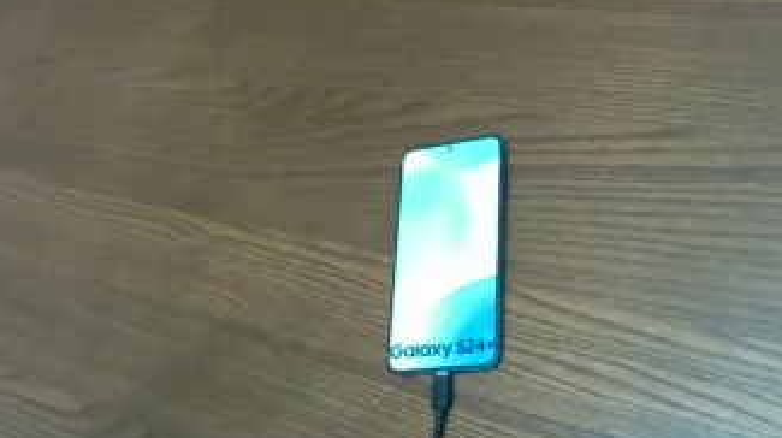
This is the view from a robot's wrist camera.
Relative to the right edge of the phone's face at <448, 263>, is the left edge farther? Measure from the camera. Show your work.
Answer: Normal (right, down, forward): x=-0.48, y=-0.38, z=-0.79
Result: yes
